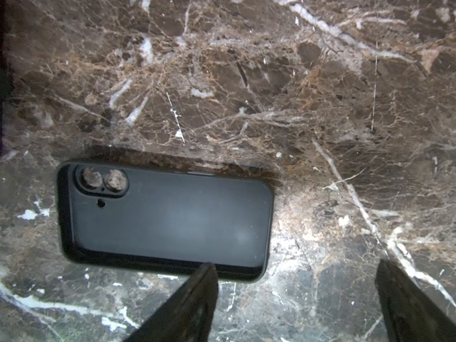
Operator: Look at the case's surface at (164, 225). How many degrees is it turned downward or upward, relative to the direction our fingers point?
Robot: upward by 19°
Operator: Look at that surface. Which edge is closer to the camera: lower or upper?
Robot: the upper edge
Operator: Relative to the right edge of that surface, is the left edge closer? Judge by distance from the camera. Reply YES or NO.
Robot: NO
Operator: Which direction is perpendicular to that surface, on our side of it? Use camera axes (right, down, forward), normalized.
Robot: x=-0.31, y=0.20, z=-0.93
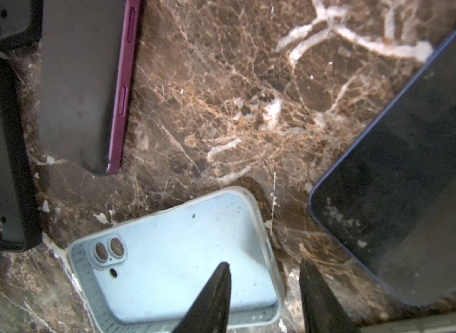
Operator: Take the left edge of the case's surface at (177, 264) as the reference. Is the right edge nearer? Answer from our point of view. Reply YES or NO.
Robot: YES
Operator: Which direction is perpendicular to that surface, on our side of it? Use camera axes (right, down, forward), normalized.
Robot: x=-0.44, y=0.14, z=-0.89
